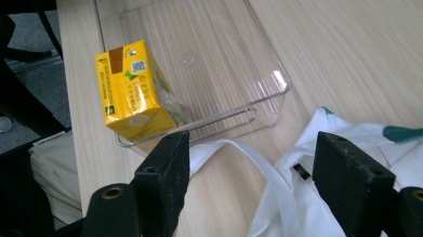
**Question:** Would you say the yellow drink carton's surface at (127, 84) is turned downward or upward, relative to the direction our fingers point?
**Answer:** Up.

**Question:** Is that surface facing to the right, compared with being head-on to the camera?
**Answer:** Nope.

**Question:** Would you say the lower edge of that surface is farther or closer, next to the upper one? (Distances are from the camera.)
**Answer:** Closer.

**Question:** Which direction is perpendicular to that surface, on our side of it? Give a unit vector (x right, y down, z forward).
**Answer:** x=-0.14, y=-0.39, z=-0.91

